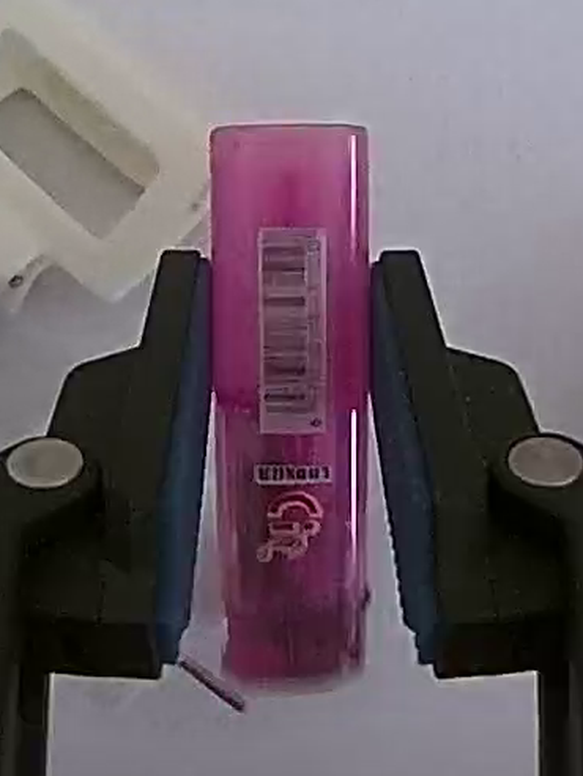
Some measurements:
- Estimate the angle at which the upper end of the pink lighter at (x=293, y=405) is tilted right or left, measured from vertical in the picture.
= 1 degree left
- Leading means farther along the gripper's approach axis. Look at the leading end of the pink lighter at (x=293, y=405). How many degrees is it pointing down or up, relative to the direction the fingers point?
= 69 degrees up
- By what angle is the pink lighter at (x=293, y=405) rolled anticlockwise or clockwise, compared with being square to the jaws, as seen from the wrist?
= 1 degree anticlockwise
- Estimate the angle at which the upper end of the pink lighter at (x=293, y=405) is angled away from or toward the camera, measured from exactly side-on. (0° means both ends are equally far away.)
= 18 degrees toward
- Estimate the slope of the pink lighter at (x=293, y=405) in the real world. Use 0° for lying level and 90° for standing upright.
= 18 degrees
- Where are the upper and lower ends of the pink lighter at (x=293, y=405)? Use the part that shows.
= (x=289, y=125) and (x=296, y=682)
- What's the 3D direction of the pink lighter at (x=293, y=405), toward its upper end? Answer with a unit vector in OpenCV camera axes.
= [-0.01, -0.96, -0.27]
